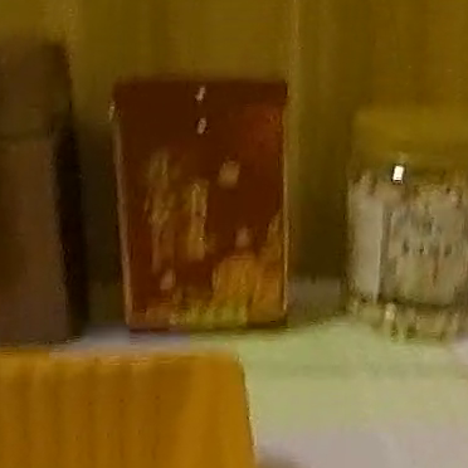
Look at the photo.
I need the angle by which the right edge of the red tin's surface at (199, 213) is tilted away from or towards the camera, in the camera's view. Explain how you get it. Normal (right, down, forward): [0.15, 0.30, -0.94]
Result: Away by 7 degrees.
